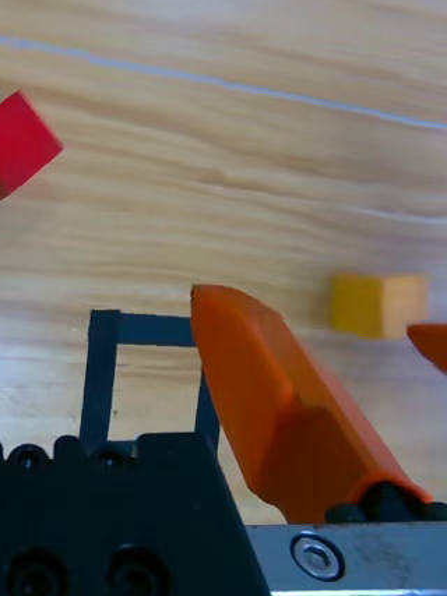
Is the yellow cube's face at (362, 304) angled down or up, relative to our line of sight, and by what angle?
Down by 5 deg.
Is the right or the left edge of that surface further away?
Left.
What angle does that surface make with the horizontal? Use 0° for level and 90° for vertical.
89 deg.
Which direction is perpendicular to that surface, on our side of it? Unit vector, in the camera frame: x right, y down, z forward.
x=-0.81, y=0.06, z=-0.59
